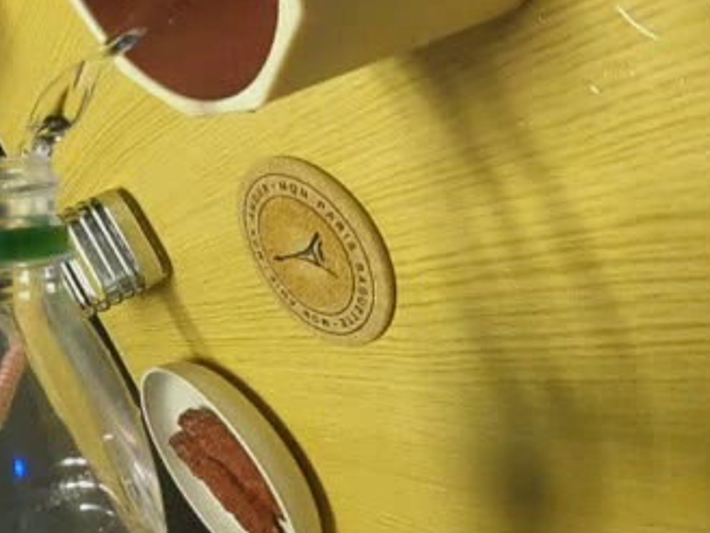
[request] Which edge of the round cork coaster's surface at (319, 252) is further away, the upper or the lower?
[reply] the lower edge
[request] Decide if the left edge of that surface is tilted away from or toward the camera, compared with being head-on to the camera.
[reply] away from the camera
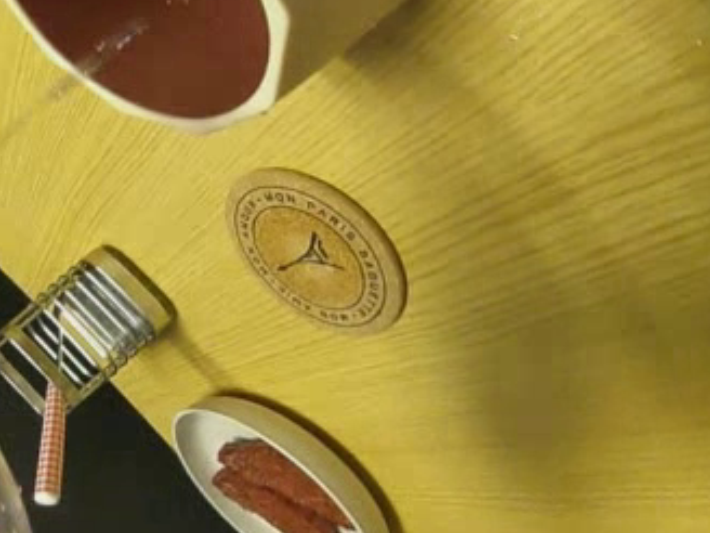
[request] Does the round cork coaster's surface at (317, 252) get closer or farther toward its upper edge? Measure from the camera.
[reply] closer
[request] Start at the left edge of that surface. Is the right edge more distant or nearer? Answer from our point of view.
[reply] nearer
